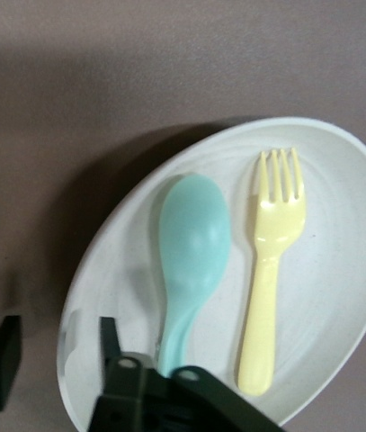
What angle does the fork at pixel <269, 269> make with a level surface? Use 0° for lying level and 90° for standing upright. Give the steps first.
Ends: lower <246, 393>; upper <291, 148>
Axis, upper to lower (right, down, forward): (-0.05, 0.91, 0.40)
Up: (0.54, 0.30, -0.78)
Result: 4 degrees.

